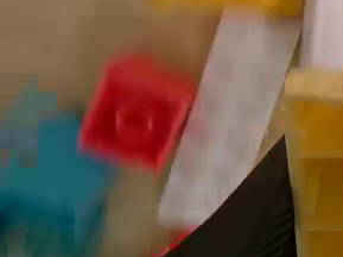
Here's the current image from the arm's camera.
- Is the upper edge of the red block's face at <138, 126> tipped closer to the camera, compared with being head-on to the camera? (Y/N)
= Y
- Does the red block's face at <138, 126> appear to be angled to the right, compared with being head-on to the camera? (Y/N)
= N
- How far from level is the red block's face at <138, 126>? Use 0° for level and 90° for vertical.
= 2°
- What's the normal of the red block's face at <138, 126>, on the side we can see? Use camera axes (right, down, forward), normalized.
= x=-0.30, y=0.41, z=-0.86
